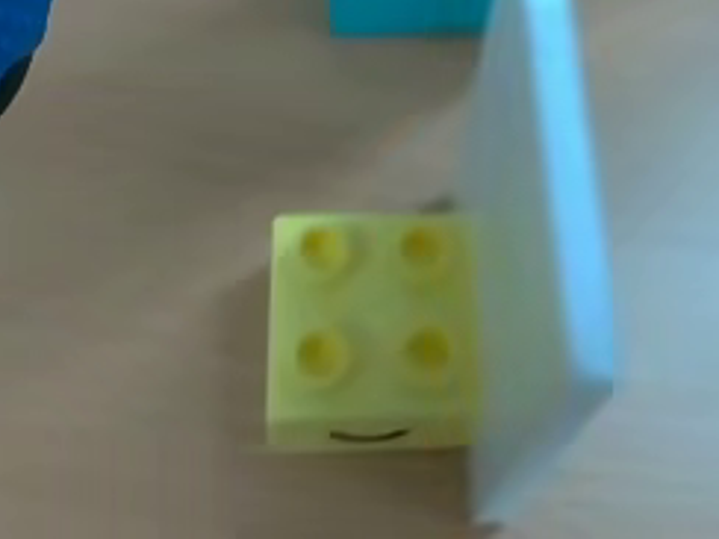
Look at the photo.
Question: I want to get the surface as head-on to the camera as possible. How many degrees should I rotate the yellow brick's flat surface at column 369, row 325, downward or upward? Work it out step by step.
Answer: Normal (right, down, forward): (0.02, -0.33, -0.94)
Result: Turn it down by 17°

